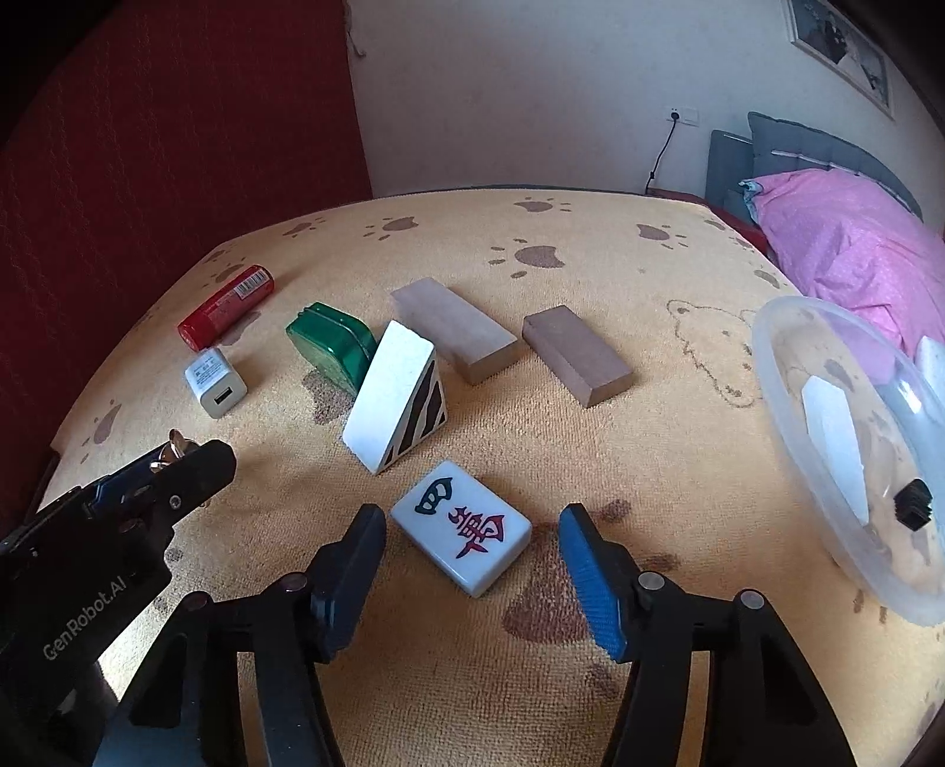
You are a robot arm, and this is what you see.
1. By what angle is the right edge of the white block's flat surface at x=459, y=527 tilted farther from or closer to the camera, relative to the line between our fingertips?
closer by 5 deg
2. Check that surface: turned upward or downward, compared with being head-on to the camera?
up
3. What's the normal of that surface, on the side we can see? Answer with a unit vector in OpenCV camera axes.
[-0.09, -0.70, -0.71]
